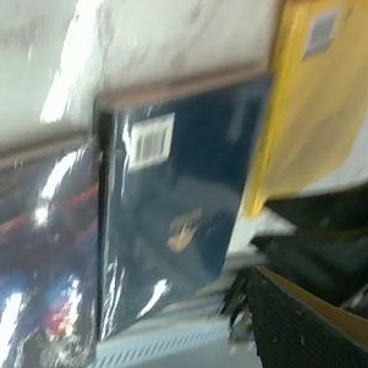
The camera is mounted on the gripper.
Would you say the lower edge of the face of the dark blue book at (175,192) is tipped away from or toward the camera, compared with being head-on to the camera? Away.
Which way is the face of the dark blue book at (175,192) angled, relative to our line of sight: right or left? Right.
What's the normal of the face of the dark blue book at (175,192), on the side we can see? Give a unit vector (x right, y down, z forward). (0.67, 0.47, -0.58)
